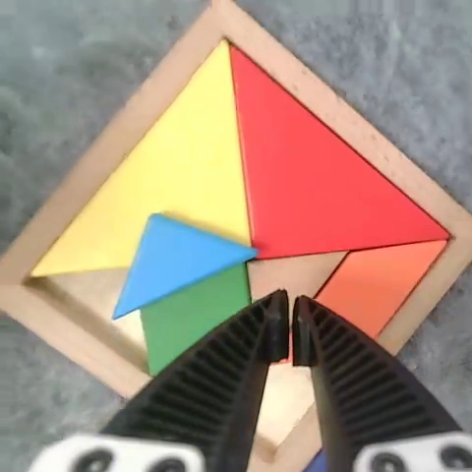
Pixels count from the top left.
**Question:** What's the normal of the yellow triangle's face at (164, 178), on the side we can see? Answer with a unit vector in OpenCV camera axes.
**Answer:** x=-0.06, y=0.08, z=-0.99

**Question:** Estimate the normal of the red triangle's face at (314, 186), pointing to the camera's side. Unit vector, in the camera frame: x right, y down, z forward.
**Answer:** x=-0.04, y=0.08, z=-1.00

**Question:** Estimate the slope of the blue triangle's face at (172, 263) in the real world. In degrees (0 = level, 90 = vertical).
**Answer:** 5 degrees

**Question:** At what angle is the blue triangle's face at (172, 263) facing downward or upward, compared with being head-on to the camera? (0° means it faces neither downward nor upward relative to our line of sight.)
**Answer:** Down by 8 degrees

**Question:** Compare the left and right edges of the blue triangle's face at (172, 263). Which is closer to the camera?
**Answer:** Right

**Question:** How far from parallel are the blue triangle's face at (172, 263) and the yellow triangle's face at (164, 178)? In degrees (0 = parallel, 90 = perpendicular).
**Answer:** 5 degrees

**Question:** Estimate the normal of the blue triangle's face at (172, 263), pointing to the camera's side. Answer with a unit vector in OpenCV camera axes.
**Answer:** x=-0.14, y=0.08, z=-0.99

